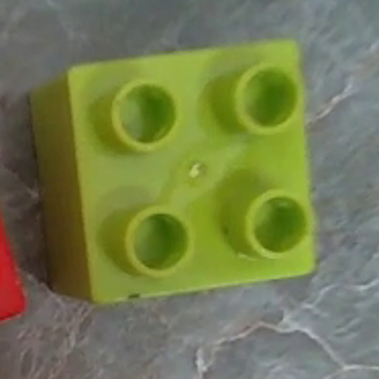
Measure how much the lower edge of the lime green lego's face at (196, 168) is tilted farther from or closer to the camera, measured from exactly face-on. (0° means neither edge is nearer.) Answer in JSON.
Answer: {"direction": "closer", "degrees": 4}
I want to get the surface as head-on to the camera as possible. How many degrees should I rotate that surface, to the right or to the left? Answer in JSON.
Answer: {"turn": "left", "degrees": 25}
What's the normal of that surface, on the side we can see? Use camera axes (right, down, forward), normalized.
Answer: x=0.42, y=-0.04, z=-0.91
